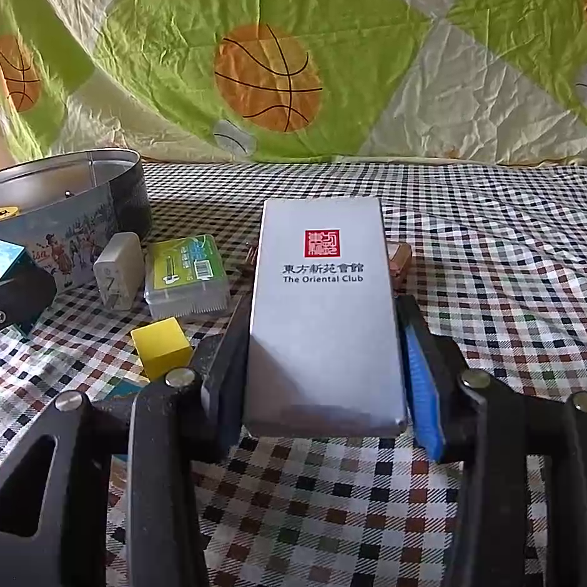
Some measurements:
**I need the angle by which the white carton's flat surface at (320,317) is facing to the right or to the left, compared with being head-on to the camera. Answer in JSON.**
{"direction": "left", "degrees": 2}

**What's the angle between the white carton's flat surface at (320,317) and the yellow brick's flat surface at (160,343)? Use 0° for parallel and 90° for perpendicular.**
26 deg

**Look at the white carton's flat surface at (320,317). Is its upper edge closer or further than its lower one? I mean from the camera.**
further

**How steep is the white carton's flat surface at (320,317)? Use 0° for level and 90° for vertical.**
26 deg

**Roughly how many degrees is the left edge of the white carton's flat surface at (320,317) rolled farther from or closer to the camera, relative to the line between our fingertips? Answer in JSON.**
{"direction": "farther", "degrees": 1}

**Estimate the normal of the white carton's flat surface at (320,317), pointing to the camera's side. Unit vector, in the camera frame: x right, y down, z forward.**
(-0.08, -0.51, -0.86)

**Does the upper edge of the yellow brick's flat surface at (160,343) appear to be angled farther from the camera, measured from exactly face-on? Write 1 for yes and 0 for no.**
1

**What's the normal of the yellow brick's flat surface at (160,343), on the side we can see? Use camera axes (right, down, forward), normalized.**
(-0.07, -0.84, -0.54)

